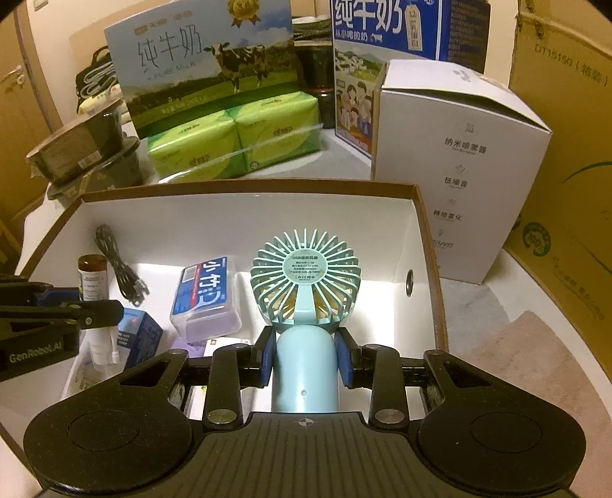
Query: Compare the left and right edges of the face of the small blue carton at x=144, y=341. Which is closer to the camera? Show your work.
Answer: Normal (right, down, forward): x=0.99, y=0.01, z=-0.13
Result: left
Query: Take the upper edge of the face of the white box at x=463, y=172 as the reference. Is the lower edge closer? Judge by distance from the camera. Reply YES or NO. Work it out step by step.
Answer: Normal (right, down, forward): x=-0.29, y=0.71, z=-0.64
Result: NO
